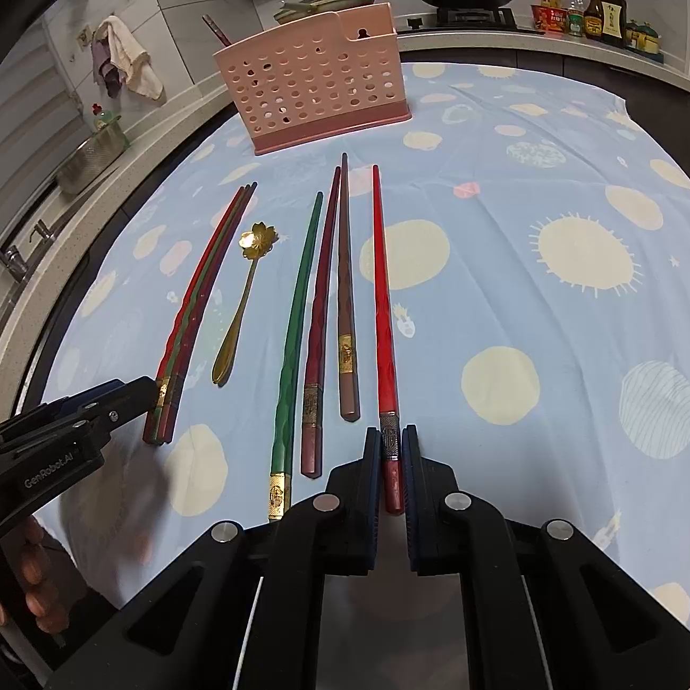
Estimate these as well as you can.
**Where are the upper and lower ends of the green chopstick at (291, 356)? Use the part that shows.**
(321, 192) and (279, 522)

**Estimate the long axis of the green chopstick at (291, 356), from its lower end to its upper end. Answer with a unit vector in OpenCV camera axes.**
x=0.03, y=-0.84, z=0.54

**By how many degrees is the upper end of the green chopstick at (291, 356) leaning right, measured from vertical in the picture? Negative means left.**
7

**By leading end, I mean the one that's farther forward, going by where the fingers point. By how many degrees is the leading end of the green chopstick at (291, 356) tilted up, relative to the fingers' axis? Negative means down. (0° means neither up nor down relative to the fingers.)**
45

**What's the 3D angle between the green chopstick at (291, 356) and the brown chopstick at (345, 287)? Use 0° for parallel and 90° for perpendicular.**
4°

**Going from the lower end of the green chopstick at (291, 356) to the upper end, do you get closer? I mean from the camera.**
no

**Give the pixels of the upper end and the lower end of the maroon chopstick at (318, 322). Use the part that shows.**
(338, 167) and (310, 479)

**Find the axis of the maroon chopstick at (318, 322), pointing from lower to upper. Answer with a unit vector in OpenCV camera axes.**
x=0.02, y=-0.84, z=0.54

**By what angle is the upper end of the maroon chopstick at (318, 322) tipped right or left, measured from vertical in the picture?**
right by 5°

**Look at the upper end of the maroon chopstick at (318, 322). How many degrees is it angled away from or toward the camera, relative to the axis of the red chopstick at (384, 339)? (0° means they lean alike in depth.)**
0°

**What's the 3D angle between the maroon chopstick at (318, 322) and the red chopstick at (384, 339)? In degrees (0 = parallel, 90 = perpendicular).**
0°

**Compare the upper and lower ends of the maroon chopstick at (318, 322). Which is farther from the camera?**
upper

